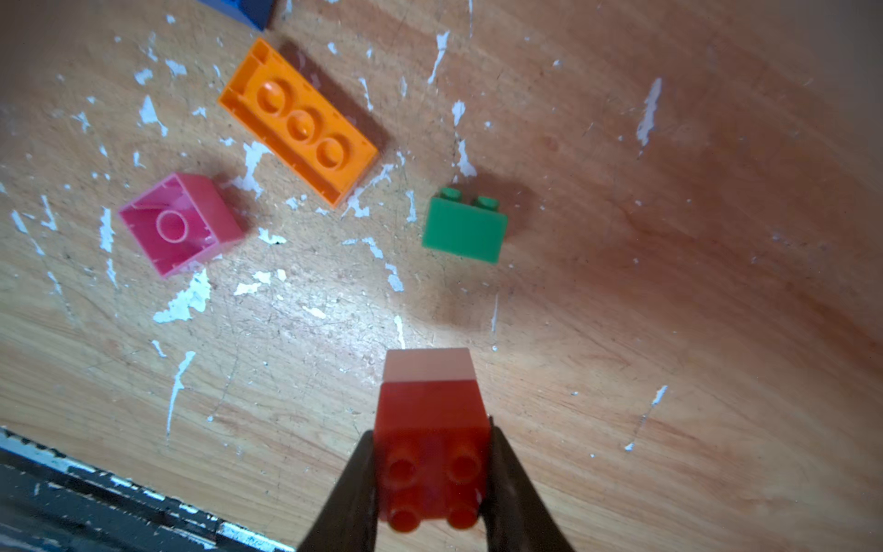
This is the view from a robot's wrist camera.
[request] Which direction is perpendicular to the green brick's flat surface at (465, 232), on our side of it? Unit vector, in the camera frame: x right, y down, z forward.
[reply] (0.04, 0.21, -0.98)
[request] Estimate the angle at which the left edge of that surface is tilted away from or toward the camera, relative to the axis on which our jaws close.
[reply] Toward the camera by 1 deg.
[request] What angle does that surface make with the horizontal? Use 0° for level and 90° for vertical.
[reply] 0 deg.
